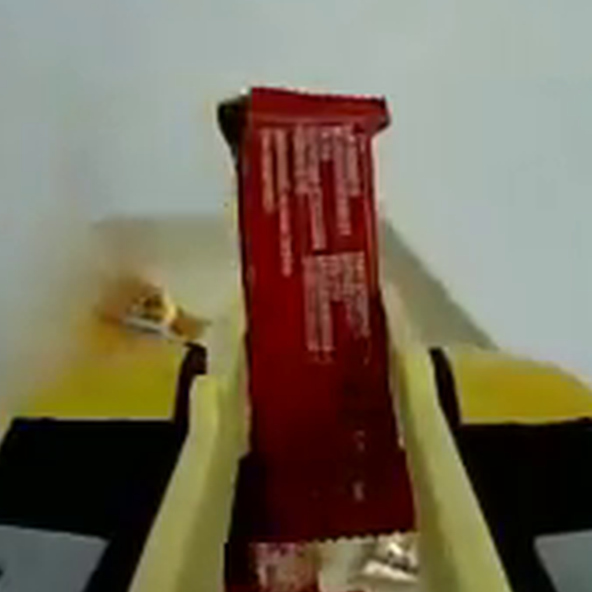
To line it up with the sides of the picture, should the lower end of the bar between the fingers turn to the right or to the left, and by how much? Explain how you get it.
Ends: lower (334, 540); upper (300, 85)
Result: turn it left by 4 degrees
